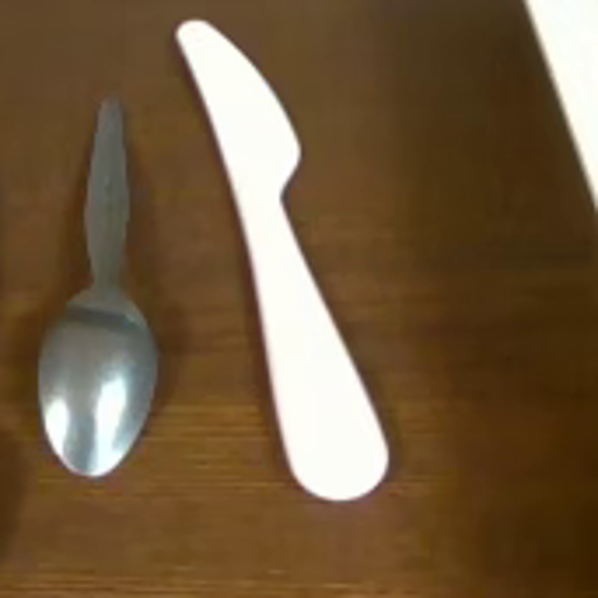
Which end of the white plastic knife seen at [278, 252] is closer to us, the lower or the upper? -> the lower end
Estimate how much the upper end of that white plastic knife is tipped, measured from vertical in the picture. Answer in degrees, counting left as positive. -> 14
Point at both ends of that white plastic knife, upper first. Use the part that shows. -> [218, 14] and [340, 502]
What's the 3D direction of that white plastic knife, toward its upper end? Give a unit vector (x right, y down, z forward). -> x=-0.19, y=-0.77, z=0.61
